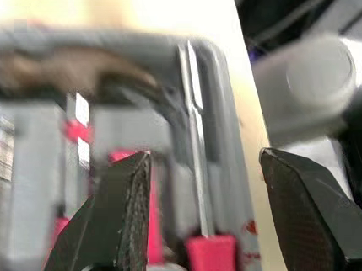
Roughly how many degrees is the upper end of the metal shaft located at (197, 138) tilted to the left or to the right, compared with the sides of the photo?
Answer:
left by 6 degrees
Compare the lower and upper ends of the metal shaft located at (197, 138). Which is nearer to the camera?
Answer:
lower
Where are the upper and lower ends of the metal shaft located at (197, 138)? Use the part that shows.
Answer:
(187, 42) and (207, 236)
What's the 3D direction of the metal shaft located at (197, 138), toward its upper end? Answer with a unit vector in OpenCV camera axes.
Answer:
(-0.08, -0.95, 0.31)
